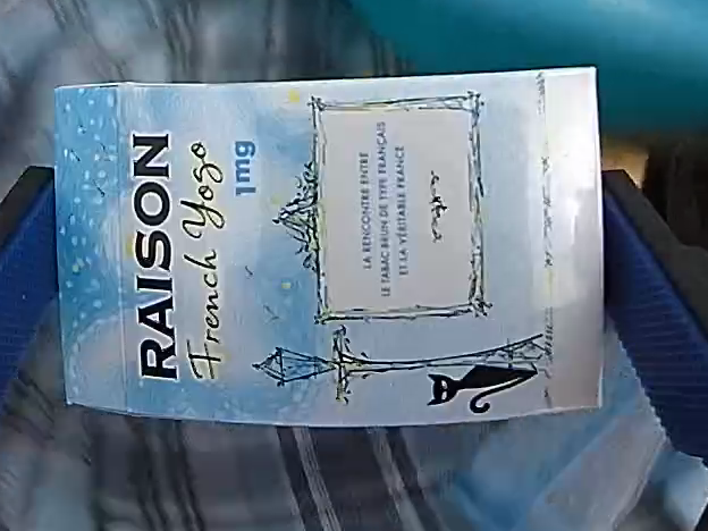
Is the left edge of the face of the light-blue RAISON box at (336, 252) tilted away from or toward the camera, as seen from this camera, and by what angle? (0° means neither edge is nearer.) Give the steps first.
Normal (right, down, forward): [-0.05, 0.15, -0.99]
Result: away by 5 degrees
